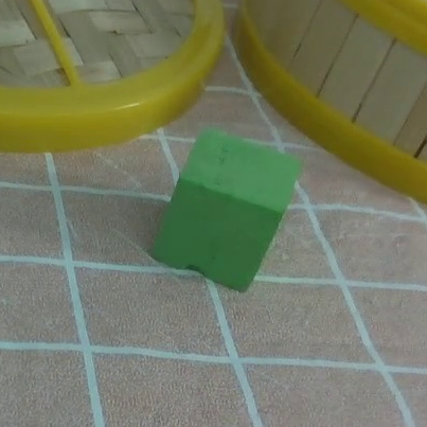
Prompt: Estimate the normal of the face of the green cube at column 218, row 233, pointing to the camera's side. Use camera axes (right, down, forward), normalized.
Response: x=-0.16, y=0.51, z=-0.84

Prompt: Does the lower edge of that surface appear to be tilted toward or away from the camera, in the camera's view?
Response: away

